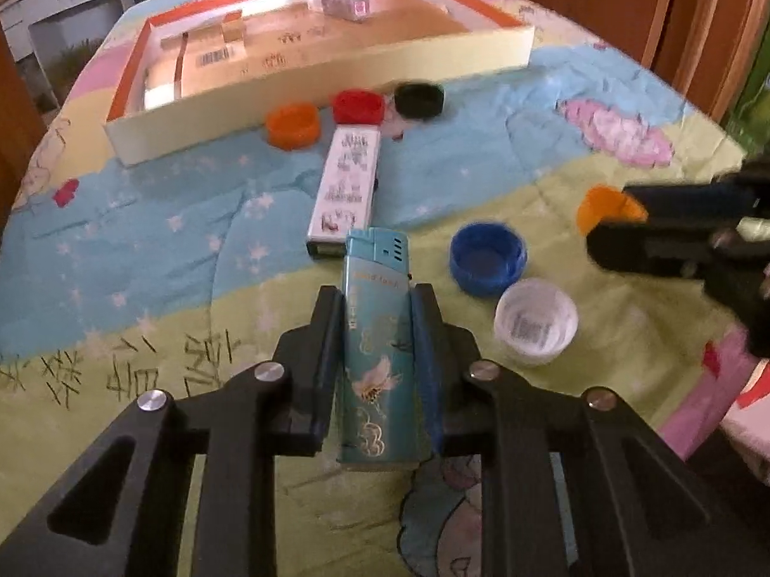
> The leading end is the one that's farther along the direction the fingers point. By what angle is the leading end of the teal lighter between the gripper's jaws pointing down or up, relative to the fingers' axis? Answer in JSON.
{"direction": "up", "degrees": 36}
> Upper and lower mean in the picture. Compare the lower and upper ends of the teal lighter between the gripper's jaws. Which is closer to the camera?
the lower end
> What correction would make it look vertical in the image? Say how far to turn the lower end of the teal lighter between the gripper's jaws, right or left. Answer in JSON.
{"turn": "right", "degrees": 1}
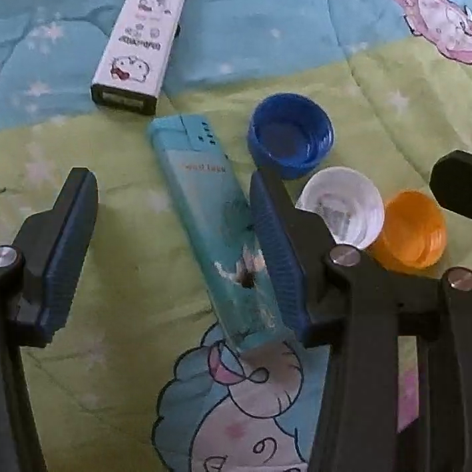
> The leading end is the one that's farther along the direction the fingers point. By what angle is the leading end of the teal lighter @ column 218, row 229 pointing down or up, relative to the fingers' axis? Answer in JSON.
{"direction": "up", "degrees": 39}
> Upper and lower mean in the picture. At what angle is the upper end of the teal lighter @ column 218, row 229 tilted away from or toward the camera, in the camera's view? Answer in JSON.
{"direction": "away", "degrees": 12}
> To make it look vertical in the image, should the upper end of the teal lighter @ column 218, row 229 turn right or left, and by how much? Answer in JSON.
{"turn": "right", "degrees": 20}
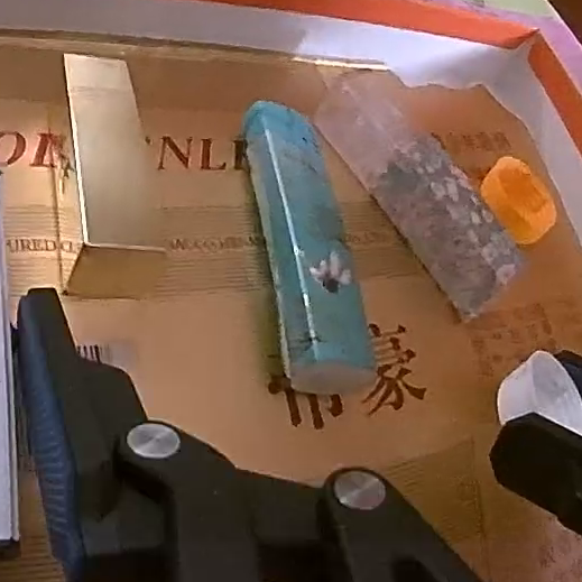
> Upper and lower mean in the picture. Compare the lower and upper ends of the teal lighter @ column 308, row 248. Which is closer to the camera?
the lower end
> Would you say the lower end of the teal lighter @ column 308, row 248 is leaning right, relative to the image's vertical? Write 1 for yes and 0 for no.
1
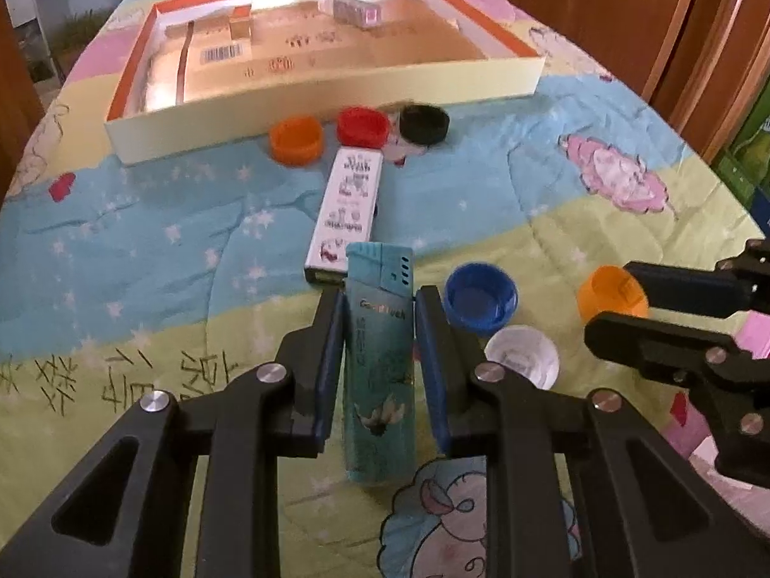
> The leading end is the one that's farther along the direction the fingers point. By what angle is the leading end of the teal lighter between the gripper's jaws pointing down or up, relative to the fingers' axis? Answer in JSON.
{"direction": "up", "degrees": 50}
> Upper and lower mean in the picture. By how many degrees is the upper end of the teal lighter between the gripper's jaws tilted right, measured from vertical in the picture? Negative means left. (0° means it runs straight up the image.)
1
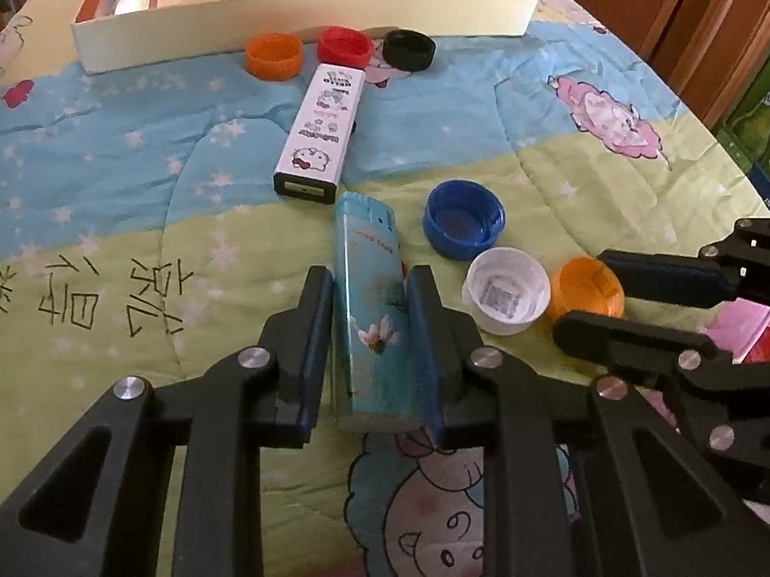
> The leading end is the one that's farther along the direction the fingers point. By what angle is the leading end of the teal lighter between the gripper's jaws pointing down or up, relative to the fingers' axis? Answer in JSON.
{"direction": "up", "degrees": 27}
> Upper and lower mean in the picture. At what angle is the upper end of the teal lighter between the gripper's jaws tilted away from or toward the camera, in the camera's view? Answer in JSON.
{"direction": "away", "degrees": 31}
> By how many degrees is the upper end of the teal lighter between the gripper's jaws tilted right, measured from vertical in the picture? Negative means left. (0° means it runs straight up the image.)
-4
